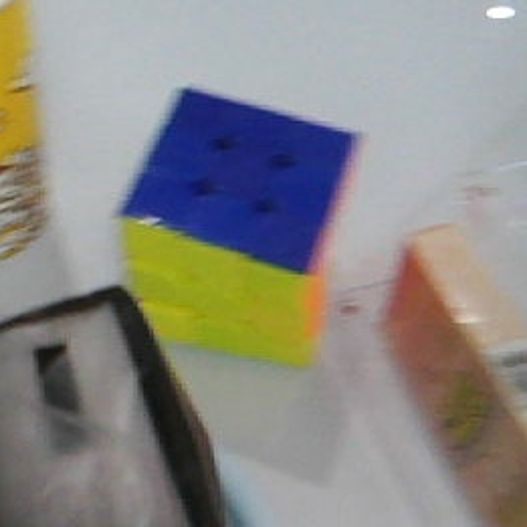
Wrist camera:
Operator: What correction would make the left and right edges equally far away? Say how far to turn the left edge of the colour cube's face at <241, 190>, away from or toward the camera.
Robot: Turn it 5 deg away from the camera.
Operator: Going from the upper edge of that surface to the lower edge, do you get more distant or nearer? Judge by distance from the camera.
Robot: Nearer.
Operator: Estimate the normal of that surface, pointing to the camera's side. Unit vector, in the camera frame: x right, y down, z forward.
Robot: x=0.09, y=-0.60, z=-0.79
